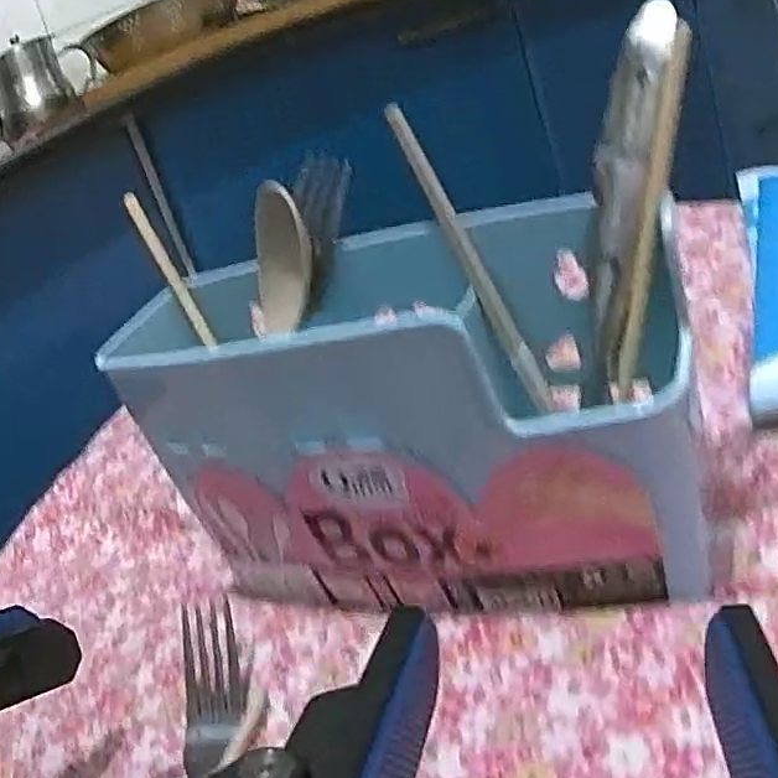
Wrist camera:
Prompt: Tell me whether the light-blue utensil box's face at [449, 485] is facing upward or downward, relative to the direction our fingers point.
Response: Downward

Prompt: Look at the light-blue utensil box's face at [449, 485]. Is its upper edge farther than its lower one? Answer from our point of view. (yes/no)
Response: No

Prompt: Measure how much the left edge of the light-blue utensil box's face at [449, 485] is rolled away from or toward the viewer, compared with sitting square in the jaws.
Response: 7 deg away from the viewer

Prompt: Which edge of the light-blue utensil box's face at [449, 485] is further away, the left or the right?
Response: The left edge

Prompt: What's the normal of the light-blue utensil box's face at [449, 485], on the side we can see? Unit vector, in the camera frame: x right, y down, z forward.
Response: (-0.29, 0.57, -0.76)

